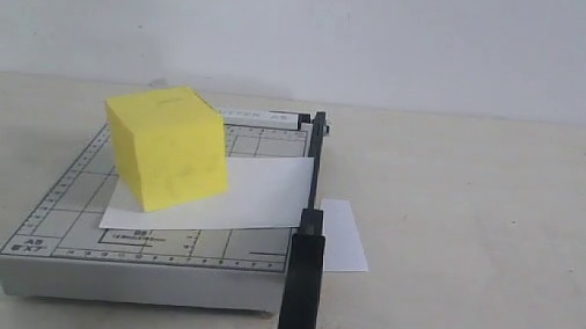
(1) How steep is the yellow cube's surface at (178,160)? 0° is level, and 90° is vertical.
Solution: 89°
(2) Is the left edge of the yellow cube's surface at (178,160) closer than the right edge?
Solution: yes
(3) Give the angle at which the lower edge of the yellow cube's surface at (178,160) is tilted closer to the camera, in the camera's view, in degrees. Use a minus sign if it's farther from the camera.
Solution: -28
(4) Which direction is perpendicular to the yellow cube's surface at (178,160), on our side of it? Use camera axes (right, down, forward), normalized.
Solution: (0.50, 0.45, -0.74)
